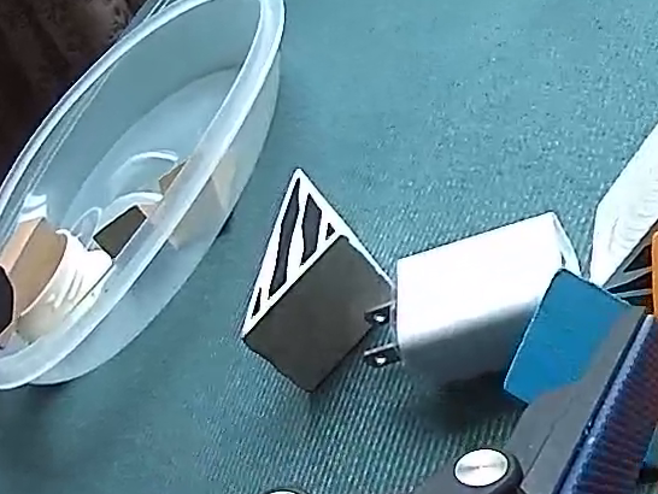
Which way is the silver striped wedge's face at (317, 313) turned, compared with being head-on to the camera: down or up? Down.
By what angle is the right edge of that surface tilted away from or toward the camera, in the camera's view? 23 deg away from the camera.
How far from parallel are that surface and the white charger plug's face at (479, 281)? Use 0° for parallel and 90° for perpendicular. 86 deg.
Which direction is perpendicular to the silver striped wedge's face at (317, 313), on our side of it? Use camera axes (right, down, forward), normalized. [0.34, 0.45, -0.83]
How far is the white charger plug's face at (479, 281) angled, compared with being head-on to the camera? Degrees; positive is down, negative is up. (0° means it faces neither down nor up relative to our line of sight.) -35
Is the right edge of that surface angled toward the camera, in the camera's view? Yes.
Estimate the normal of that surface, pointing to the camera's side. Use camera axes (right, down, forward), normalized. [-0.54, -0.57, -0.62]
